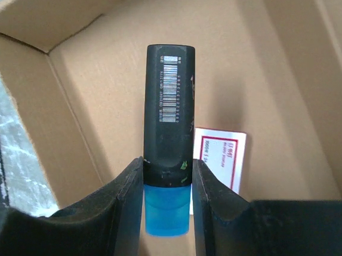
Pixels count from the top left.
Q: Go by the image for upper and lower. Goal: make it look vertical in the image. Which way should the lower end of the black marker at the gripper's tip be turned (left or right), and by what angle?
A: turn it right by 1 degree
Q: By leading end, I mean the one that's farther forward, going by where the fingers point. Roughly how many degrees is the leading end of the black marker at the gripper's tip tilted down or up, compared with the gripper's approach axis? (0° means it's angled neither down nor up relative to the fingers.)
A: up by 45 degrees
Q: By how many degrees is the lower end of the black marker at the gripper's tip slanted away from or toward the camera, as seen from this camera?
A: away by 7 degrees
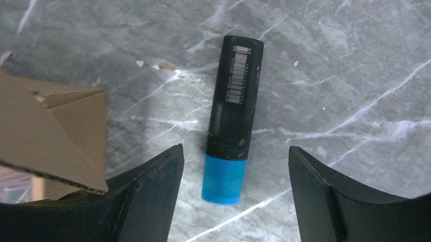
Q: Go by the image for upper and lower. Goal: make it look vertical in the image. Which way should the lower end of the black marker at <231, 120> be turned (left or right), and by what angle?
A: turn it right by 7 degrees
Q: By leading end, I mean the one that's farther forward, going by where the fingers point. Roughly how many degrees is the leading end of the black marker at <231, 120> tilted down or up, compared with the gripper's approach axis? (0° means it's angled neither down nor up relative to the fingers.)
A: up by 51 degrees
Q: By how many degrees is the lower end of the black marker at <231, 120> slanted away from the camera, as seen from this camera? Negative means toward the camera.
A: 13
